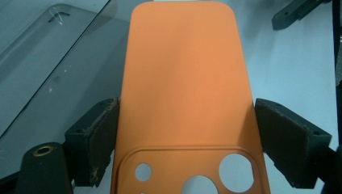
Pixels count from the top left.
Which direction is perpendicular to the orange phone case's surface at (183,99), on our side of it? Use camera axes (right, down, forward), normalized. x=0.01, y=-0.41, z=-0.91
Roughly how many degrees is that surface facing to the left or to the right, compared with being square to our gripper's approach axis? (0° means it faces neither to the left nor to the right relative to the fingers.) right by 1 degree
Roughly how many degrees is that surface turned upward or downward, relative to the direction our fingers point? up by 41 degrees
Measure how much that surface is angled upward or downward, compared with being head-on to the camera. up by 23 degrees
